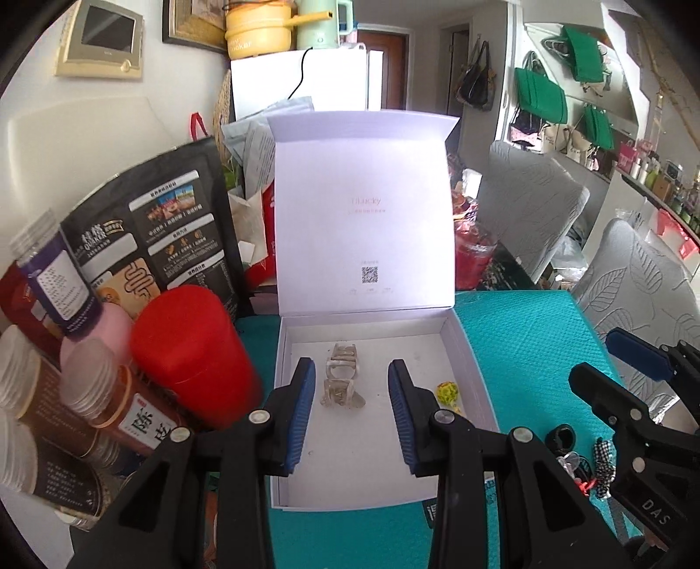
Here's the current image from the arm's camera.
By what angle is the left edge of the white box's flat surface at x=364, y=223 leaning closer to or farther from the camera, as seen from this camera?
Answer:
6 degrees closer to the camera.
